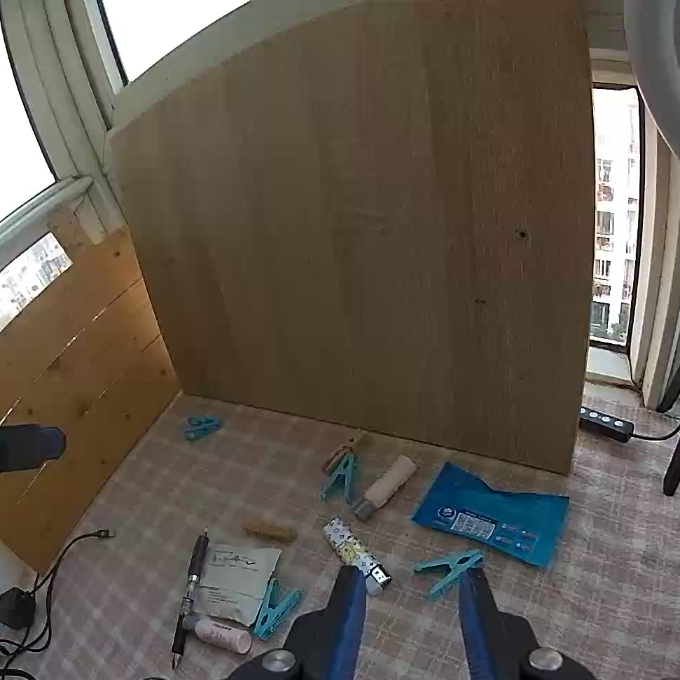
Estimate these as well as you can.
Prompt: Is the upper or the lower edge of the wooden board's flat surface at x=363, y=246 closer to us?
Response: Upper

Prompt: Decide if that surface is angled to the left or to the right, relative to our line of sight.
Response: Left

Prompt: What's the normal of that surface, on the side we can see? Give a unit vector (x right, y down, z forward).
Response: [-0.56, 0.41, -0.72]

